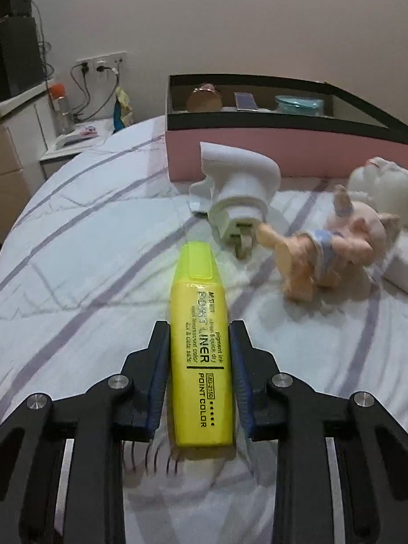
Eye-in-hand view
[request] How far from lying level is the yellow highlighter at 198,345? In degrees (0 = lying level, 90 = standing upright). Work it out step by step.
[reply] Ends: upper 195,242; lower 202,446
Axis, lower to upper (right, down, forward): x=-0.04, y=-0.81, z=0.59
Up: x=0.00, y=-0.66, z=-0.75
Result: 5 deg
